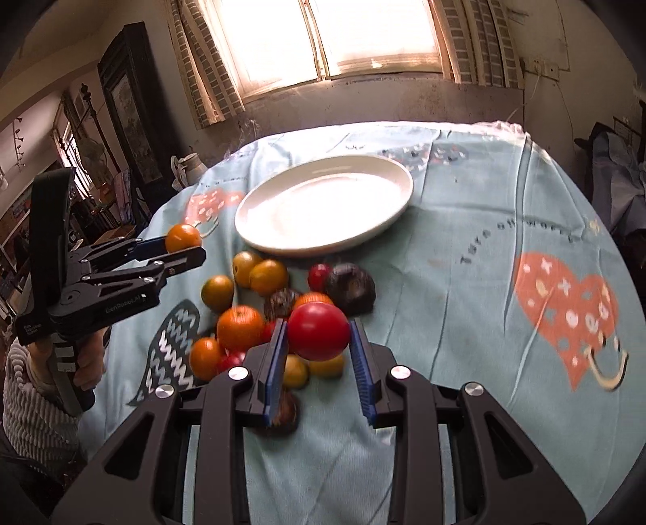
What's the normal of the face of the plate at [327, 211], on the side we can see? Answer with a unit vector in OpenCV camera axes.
(-0.25, -0.68, -0.69)

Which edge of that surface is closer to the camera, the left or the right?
The right edge.

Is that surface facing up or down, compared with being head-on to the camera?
Up.

